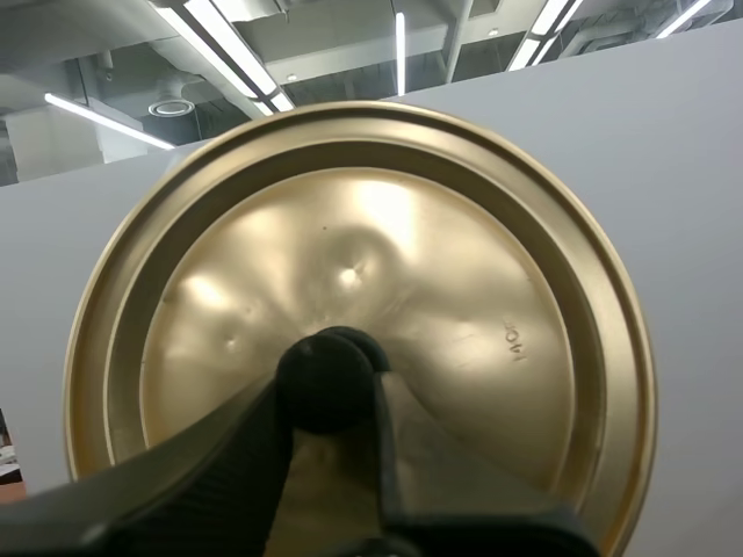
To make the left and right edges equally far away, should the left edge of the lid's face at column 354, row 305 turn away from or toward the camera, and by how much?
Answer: Turn it 8° toward the camera
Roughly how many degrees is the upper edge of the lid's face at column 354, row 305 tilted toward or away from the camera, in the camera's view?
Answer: 6° away from the camera
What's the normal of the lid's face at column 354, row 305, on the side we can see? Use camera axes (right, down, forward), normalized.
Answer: (-0.11, -0.16, -0.98)
